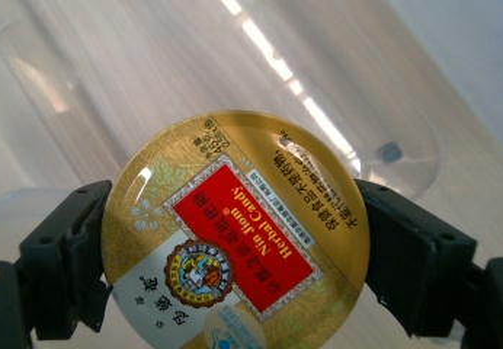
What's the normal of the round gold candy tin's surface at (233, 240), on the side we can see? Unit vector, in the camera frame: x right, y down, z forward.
x=0.15, y=-0.03, z=-0.99
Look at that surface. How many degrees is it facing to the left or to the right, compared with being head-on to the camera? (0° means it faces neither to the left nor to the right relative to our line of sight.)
right by 5°
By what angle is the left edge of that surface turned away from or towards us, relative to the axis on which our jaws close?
away by 1°
